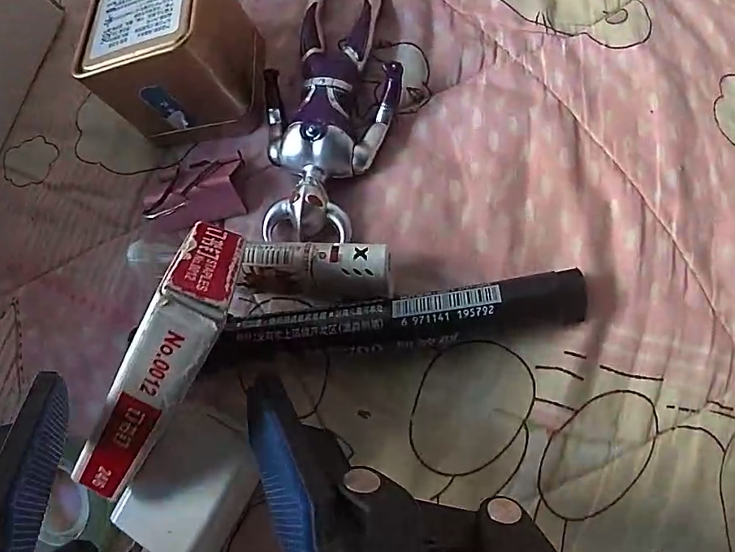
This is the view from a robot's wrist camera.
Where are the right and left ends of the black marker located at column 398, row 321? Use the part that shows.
column 586, row 291 and column 203, row 342
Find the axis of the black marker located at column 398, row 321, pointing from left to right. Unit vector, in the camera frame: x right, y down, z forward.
[0.98, -0.14, -0.12]
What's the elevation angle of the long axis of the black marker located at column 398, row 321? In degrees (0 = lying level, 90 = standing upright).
0°
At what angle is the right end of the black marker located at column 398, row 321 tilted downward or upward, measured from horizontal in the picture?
8° upward
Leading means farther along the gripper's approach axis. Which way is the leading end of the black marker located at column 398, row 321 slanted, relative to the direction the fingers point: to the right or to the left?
to the left
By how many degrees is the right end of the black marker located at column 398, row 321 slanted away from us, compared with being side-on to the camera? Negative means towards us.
-5
